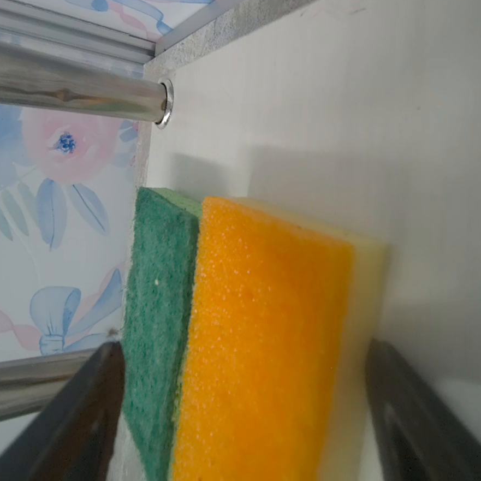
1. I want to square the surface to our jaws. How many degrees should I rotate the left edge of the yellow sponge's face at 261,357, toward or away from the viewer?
Turn it 52 degrees toward the viewer.
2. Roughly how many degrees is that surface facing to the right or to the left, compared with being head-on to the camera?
51 degrees left.
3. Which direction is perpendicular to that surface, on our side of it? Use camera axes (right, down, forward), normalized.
(-0.79, 0.06, -0.61)
